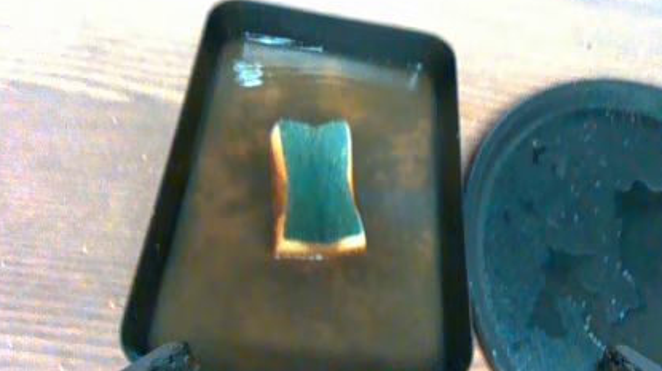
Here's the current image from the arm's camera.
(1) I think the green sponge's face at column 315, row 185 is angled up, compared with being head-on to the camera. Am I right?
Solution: Yes
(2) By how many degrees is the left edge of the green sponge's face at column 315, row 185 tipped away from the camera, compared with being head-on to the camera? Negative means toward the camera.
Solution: -6
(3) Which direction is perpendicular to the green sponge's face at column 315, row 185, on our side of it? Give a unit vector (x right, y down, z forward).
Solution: x=0.11, y=-0.47, z=-0.88
